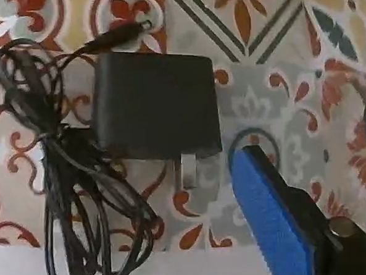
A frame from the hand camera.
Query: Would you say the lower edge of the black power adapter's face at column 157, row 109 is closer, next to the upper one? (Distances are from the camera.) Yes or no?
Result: Yes.
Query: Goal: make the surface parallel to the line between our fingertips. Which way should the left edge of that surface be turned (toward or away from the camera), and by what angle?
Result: Turn it away from the camera by 4 degrees.
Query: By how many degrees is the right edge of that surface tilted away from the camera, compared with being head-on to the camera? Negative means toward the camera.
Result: 12
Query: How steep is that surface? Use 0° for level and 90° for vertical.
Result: 4 degrees.
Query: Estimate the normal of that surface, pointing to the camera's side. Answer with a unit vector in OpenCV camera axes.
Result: (0.27, -0.22, -0.94)
